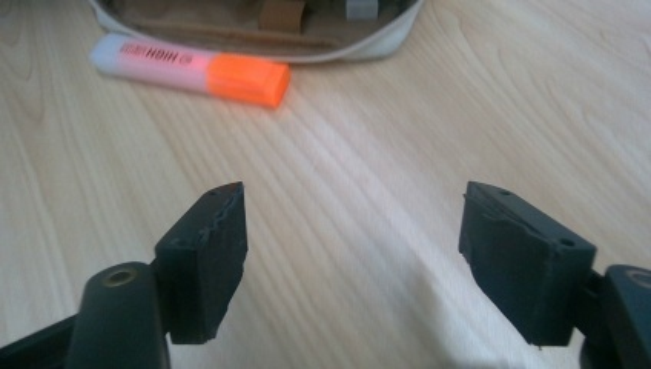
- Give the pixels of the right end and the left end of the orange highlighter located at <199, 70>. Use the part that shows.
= <288, 87> and <91, 49>
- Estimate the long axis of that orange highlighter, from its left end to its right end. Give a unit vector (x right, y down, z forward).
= x=0.95, y=0.24, z=-0.18
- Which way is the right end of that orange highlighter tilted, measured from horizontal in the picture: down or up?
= Down
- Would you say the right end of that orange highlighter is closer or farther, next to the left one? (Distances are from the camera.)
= Closer
